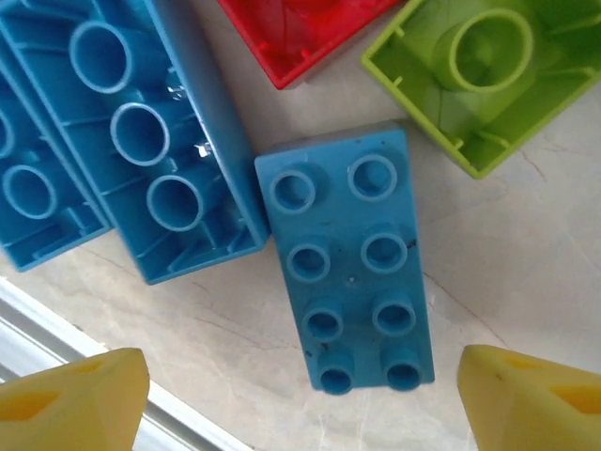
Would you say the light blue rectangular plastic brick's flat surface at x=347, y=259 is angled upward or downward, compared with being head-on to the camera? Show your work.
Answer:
Normal (right, down, forward): (-0.13, 0.34, -0.93)
Result: Down.
